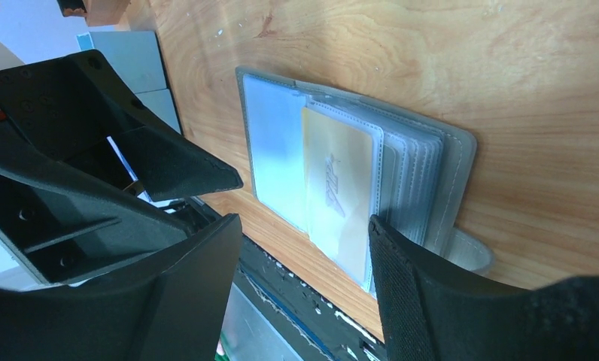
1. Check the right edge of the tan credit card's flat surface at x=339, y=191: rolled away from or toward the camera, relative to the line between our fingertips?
Toward the camera.
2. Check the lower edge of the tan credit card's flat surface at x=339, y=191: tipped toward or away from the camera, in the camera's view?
Away from the camera.
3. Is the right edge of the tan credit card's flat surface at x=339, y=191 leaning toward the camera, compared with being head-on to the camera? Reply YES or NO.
YES
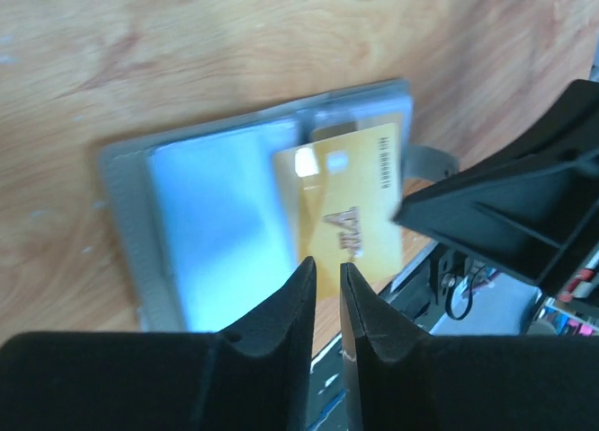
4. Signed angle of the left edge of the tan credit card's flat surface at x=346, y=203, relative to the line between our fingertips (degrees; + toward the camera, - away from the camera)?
27
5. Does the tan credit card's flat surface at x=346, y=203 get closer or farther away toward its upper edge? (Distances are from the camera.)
Closer.
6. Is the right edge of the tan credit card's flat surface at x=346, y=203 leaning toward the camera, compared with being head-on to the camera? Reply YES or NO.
NO
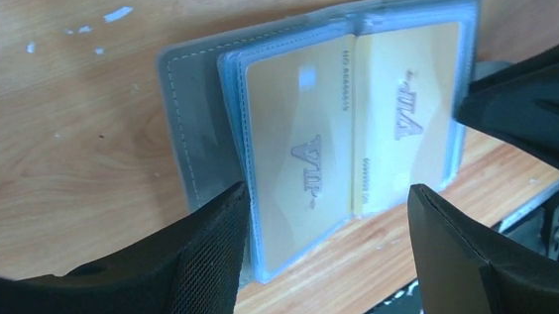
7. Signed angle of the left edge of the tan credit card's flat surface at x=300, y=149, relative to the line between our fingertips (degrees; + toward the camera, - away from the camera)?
44
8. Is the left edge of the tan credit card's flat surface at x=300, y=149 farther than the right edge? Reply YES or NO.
NO
